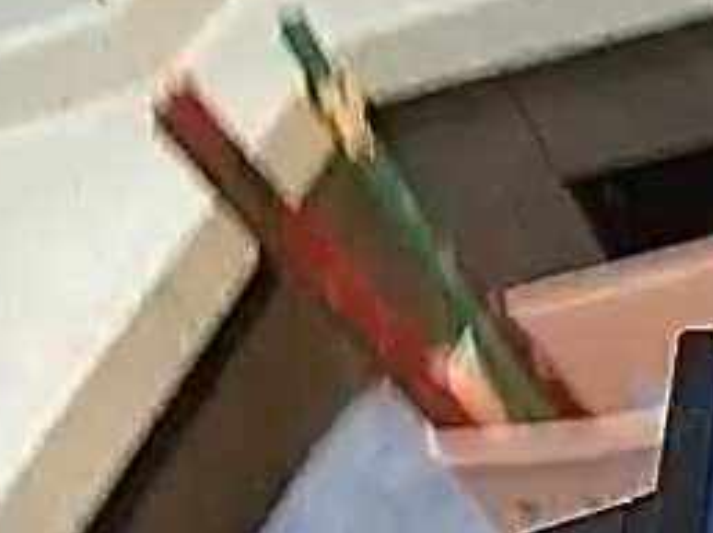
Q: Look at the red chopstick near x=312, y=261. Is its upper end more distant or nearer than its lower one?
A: nearer
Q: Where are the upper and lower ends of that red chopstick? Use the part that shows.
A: x=157, y=89 and x=472, y=427
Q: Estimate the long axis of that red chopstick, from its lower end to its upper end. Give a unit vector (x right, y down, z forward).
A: [-0.64, -0.68, -0.35]
